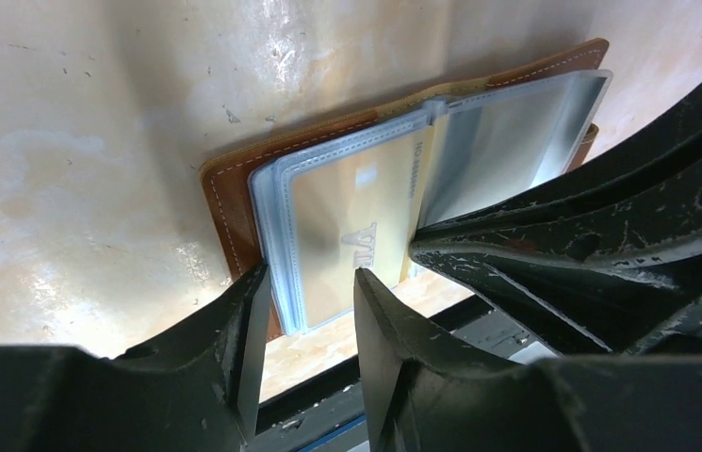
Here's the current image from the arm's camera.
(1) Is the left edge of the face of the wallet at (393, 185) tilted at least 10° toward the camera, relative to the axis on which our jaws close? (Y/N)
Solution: Y
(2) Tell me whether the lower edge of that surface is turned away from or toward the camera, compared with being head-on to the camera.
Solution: Away
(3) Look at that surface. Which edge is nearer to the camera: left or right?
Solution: Left
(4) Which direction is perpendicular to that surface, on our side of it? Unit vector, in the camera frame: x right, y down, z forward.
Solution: [0.49, 0.61, -0.63]
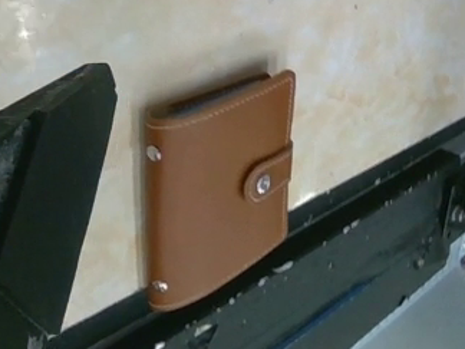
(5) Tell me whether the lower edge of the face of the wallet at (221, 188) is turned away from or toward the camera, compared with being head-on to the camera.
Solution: Away
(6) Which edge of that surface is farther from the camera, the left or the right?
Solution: Right
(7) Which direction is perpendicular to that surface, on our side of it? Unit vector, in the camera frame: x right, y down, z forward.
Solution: [0.63, 0.45, -0.63]
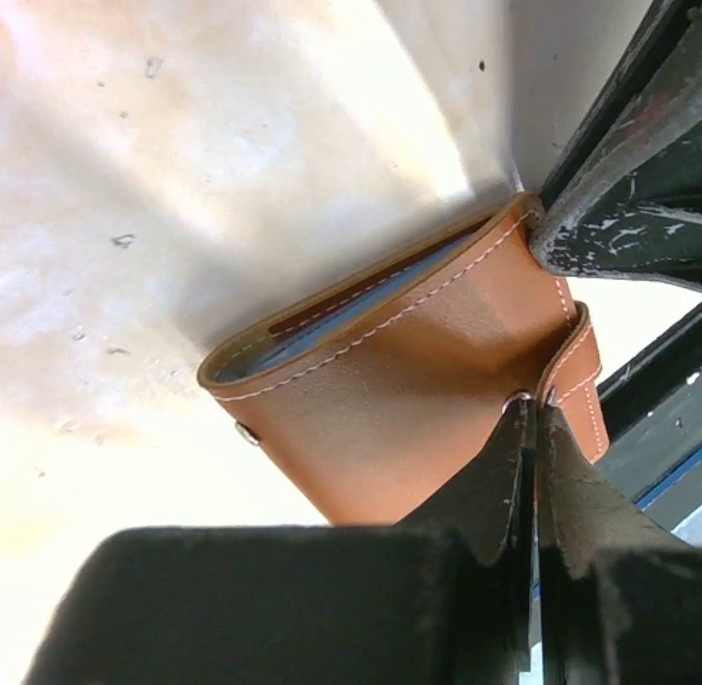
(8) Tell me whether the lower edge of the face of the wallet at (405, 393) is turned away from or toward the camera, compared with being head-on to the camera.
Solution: Away
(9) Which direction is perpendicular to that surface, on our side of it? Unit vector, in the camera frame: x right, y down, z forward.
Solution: [0.29, 0.50, -0.81]
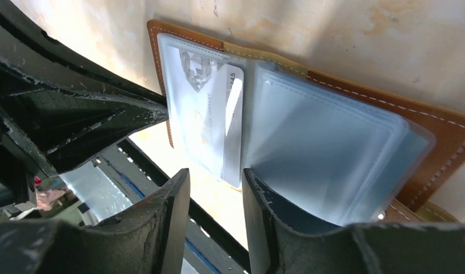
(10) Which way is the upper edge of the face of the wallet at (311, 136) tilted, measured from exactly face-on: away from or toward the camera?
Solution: Toward
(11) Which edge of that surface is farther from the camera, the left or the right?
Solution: Left
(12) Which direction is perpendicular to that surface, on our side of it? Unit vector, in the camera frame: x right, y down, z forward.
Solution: [-0.66, 0.43, -0.62]
